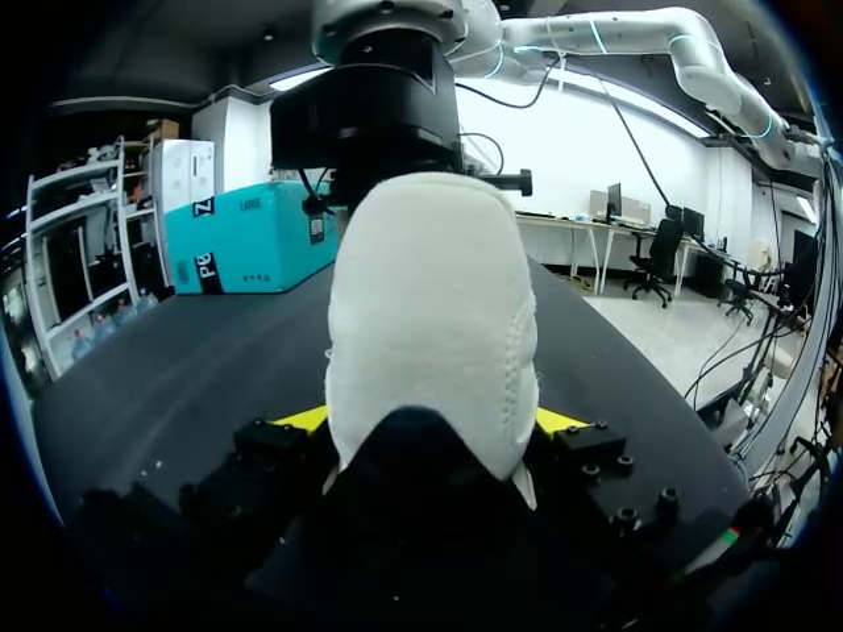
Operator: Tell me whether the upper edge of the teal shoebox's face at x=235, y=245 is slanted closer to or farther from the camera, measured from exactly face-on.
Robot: Closer to the camera.
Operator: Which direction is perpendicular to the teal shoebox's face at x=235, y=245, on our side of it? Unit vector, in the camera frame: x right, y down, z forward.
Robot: x=-0.06, y=0.43, z=-0.90
